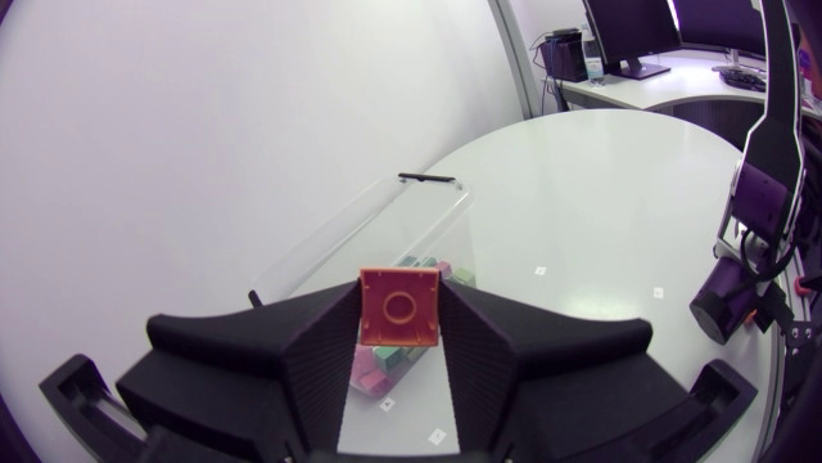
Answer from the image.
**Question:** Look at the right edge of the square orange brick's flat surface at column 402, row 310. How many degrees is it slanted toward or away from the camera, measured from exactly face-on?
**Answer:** 0 degrees

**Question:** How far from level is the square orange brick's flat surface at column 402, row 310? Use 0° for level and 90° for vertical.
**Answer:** 57 degrees

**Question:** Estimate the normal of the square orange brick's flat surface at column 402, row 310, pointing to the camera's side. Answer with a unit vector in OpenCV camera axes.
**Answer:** x=0.03, y=-0.02, z=-1.00

